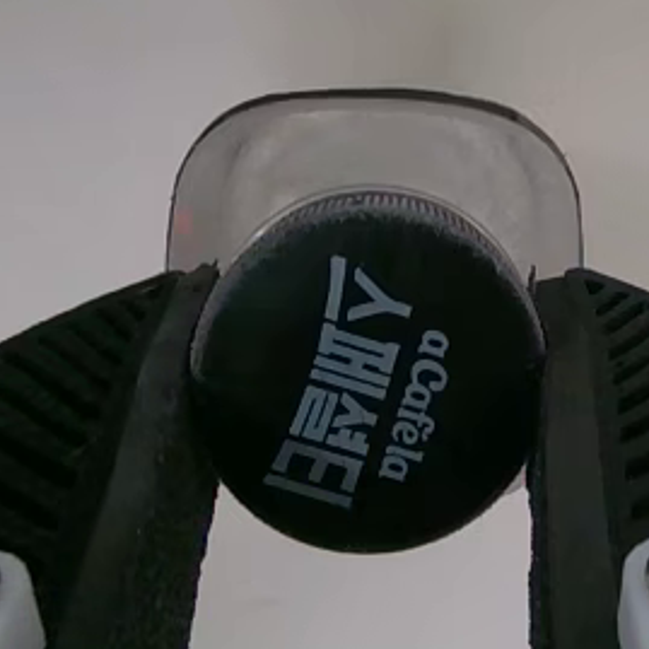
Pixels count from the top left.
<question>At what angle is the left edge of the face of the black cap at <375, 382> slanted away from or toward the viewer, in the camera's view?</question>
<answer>4° away</answer>
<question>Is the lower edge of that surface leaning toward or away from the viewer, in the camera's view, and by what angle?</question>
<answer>21° away</answer>
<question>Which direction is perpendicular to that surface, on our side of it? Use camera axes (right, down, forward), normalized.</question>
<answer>(-0.11, 0.30, -0.95)</answer>
